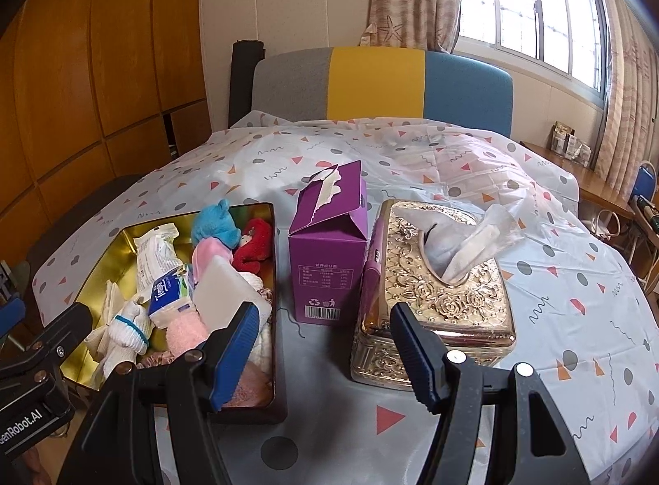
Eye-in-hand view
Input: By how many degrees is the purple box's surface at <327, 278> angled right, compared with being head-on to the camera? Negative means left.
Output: -6
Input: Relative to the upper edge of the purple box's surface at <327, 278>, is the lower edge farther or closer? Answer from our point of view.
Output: Farther.
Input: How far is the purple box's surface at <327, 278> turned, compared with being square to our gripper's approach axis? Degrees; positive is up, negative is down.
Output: -23
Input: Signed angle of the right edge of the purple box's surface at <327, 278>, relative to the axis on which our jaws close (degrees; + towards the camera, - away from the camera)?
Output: 5
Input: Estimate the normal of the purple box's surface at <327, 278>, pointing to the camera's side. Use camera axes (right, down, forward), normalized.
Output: [-0.06, 0.62, -0.78]
